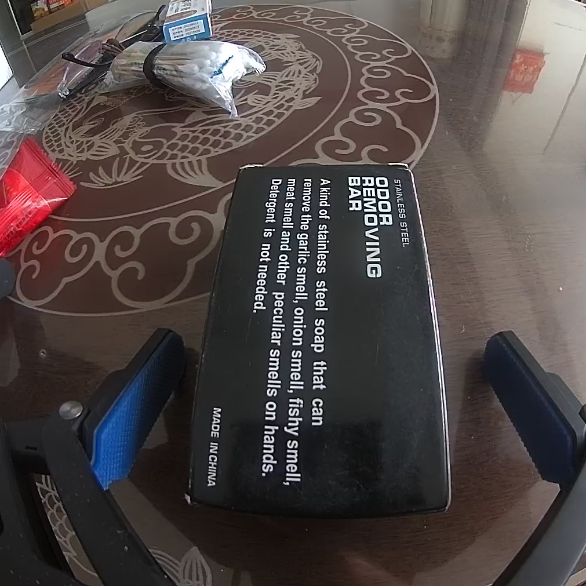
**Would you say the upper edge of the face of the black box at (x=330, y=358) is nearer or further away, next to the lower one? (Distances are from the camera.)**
Further away

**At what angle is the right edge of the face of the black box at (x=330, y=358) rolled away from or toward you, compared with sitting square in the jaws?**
0 degrees

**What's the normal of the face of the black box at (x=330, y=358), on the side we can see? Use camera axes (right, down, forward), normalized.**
(-0.08, -0.47, -0.88)

